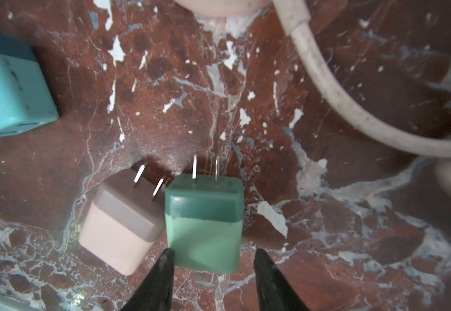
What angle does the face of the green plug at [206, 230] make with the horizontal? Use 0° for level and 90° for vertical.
2°.
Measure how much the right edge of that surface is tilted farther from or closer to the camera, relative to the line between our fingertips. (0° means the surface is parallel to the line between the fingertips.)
Closer by 7°.
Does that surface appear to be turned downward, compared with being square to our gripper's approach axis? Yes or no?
No.
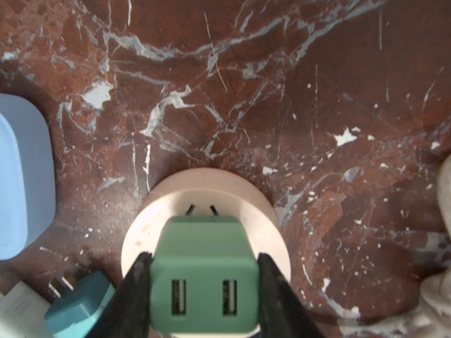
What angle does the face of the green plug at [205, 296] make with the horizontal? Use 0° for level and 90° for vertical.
16°.
